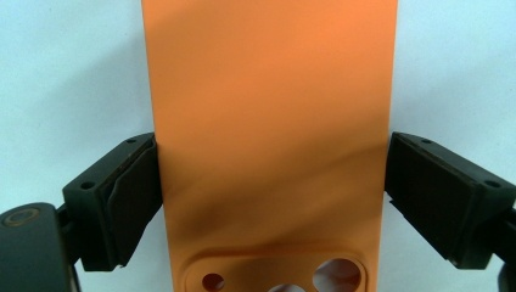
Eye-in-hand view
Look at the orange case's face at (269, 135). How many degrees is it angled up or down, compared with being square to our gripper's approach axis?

5° up

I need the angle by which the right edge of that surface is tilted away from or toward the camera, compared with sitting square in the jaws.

1° away from the camera

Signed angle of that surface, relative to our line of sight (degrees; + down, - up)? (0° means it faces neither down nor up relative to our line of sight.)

10

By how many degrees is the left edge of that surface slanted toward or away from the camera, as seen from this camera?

3° toward the camera

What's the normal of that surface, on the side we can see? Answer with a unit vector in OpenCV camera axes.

x=0.02, y=0.22, z=-0.98

